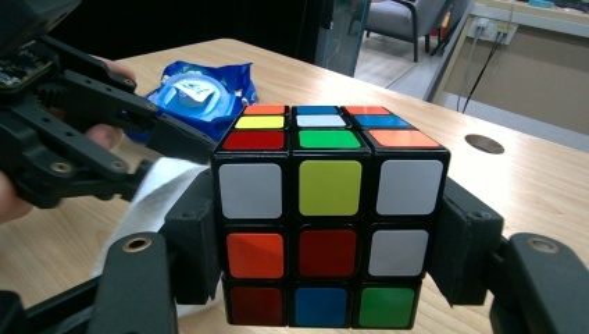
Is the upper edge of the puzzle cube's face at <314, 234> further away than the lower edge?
No
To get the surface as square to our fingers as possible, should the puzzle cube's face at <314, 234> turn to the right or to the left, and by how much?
Turn it 1° left
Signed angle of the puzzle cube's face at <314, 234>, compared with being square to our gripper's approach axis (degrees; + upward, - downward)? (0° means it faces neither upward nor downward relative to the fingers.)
-3
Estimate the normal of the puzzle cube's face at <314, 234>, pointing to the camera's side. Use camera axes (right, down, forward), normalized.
x=0.02, y=0.36, z=-0.93
